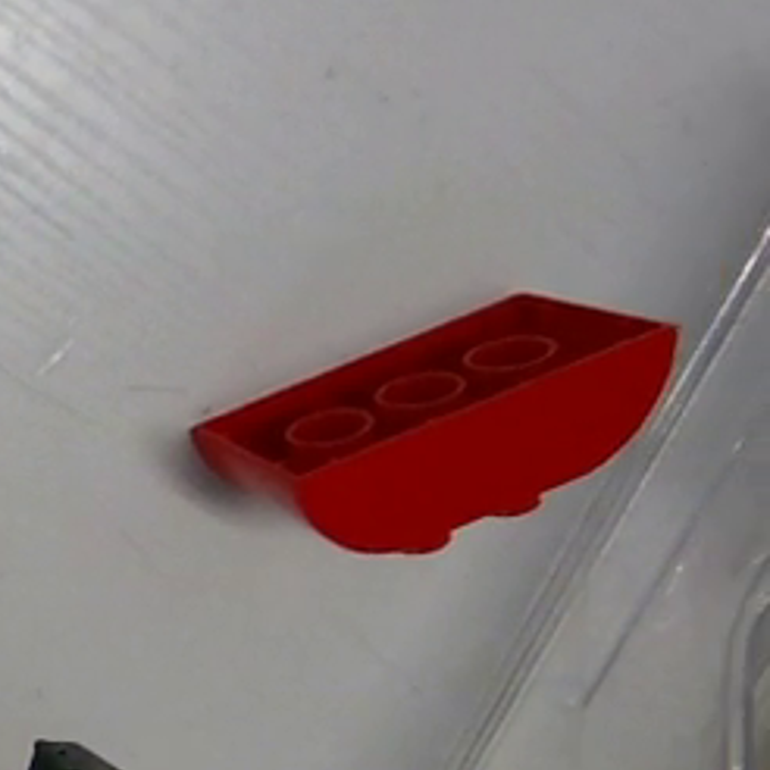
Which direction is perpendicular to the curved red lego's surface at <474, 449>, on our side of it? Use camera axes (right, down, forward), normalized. (0.57, 0.24, -0.79)
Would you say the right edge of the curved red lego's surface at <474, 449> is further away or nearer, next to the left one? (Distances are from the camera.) further away
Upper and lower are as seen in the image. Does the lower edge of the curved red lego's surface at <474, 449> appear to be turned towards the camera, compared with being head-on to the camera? no
